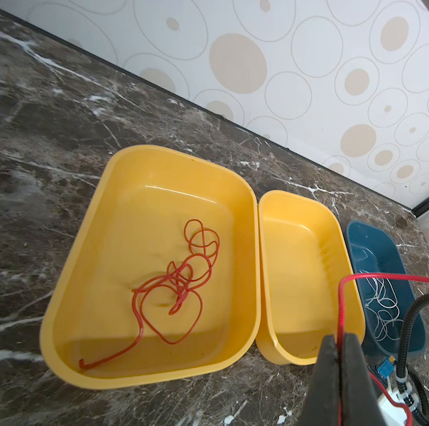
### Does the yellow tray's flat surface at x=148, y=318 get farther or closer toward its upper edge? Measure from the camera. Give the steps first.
Normal (right, down, forward): (0.30, -0.53, -0.79)
Result: Farther.

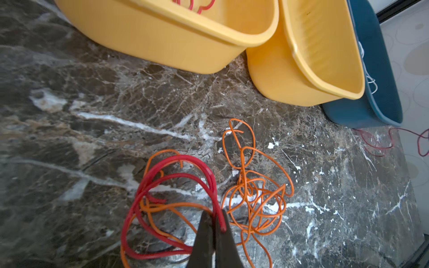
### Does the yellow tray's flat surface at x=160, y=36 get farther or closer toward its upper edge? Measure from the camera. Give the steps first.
Normal (right, down, forward): (-0.03, 1.00, -0.06)
Result: Closer.

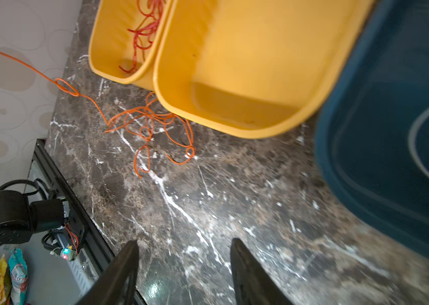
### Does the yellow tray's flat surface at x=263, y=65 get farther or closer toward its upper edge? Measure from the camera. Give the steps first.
Normal (right, down, forward): (-0.41, -0.07, -0.91)
Result: Farther.

